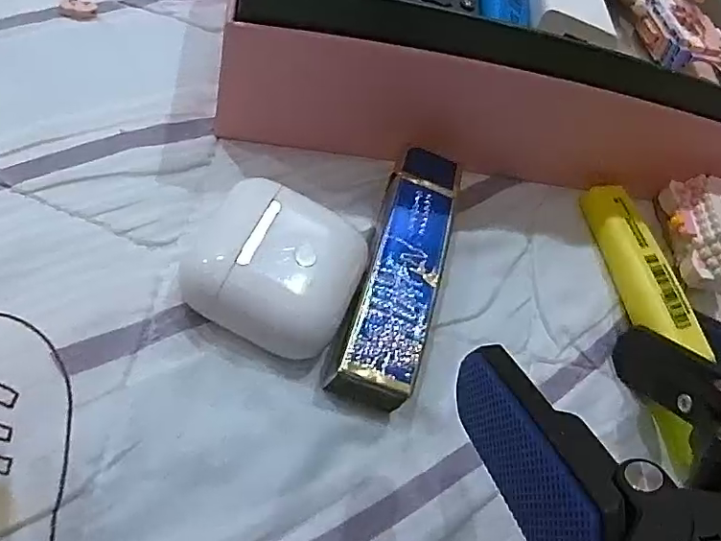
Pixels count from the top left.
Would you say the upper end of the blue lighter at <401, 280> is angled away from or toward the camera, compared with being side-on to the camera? Away from the camera.
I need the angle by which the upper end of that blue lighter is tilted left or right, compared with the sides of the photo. Right by 16°.
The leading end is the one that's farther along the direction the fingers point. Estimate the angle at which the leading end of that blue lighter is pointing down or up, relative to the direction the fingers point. Up by 37°.
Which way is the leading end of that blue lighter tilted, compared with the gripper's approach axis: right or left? Right.
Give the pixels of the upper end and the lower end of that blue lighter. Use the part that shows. <433, 153> and <362, 405>
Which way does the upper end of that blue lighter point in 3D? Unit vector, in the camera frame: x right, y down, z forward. x=0.26, y=-0.81, z=0.53
